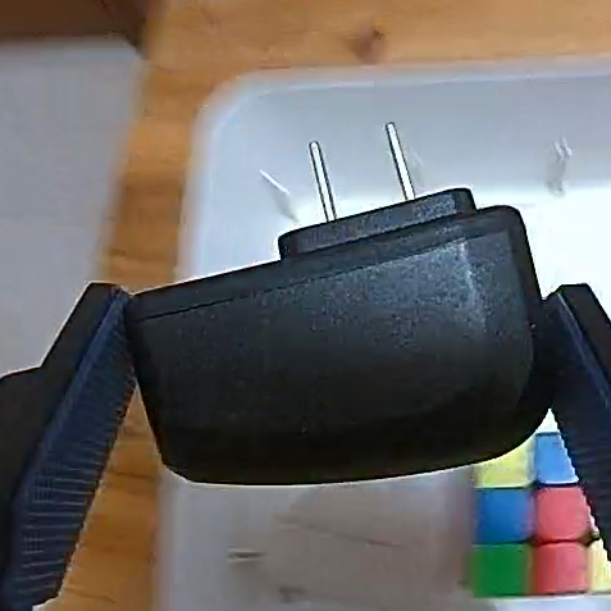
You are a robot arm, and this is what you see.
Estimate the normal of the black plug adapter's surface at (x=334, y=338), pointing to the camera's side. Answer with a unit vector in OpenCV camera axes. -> x=-0.18, y=-0.01, z=-0.98
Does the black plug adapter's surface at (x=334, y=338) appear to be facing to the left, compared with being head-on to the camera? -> yes
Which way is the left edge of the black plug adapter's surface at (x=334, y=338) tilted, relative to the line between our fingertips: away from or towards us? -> away
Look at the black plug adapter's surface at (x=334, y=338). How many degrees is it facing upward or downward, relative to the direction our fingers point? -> up by 31 degrees
